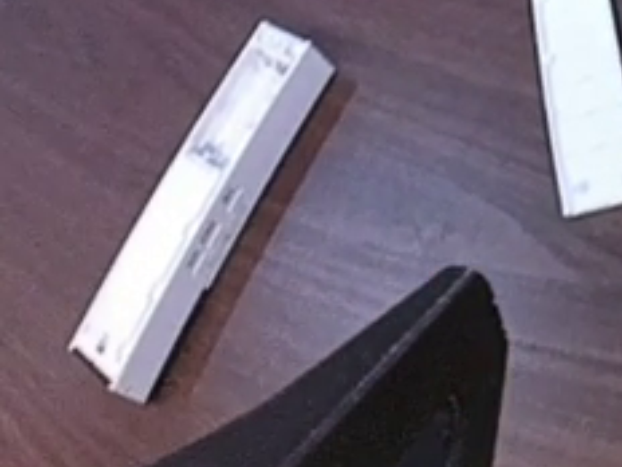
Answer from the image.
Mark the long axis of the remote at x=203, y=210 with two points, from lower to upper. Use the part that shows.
x=115, y=391 and x=300, y=37
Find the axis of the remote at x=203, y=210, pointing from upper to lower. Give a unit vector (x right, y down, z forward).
[-0.48, 0.88, -0.07]
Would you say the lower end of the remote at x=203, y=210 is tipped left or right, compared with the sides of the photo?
left
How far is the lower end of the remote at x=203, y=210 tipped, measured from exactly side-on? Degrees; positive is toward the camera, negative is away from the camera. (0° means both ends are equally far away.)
2
